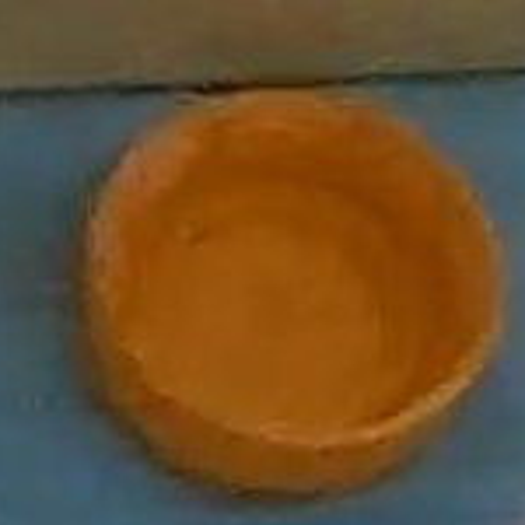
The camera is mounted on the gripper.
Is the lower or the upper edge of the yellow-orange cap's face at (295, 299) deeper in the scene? The upper edge.
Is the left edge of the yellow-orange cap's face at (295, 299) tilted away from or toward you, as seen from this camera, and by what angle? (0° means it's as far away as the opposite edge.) Toward me by 15 deg.
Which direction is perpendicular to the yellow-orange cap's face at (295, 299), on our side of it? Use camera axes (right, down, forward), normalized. [0.22, -0.33, -0.92]
